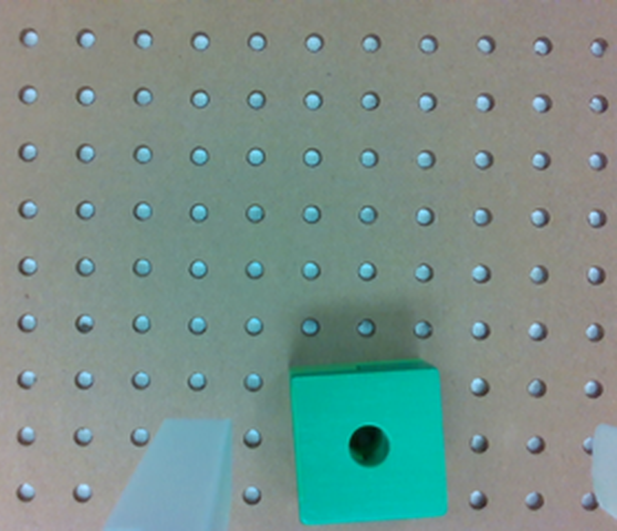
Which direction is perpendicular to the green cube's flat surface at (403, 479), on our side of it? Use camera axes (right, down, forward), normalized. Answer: (0.08, -0.01, -1.00)
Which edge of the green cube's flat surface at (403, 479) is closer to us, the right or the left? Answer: left
